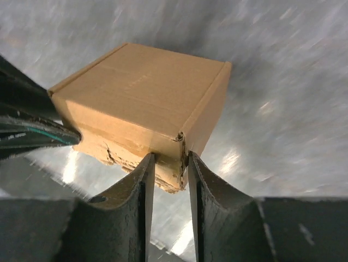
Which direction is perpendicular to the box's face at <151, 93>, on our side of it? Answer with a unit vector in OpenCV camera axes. [0.00, -0.69, -0.73]
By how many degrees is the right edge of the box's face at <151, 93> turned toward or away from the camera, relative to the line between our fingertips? 0°.
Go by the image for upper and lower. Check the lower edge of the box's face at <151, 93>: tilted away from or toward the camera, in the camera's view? Toward.
